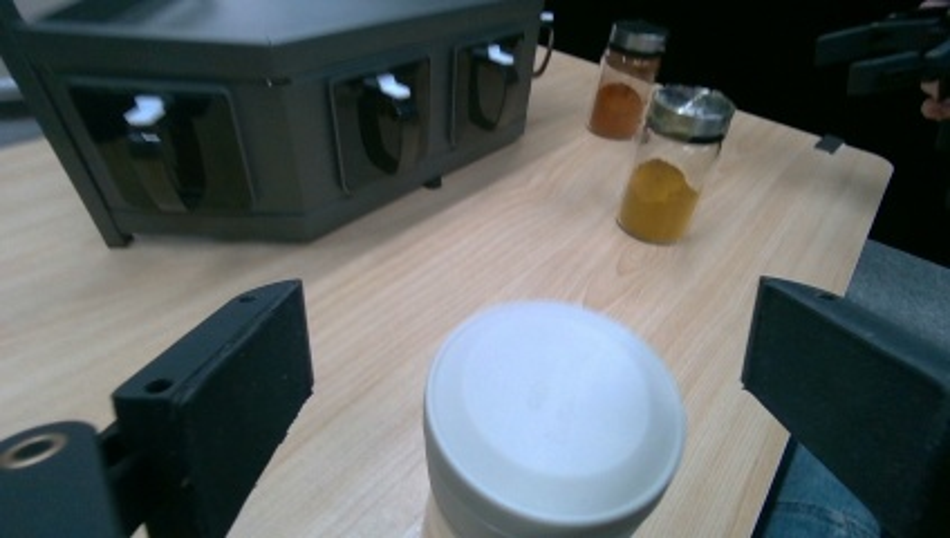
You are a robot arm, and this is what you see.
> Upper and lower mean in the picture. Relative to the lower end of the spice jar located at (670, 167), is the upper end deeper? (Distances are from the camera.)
No
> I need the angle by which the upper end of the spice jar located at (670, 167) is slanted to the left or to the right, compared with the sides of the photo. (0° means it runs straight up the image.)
17 degrees to the right
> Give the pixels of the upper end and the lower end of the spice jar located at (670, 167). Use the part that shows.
(695, 87) and (647, 241)
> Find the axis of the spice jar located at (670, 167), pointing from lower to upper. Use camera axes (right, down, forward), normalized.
(0.04, -0.79, -0.62)
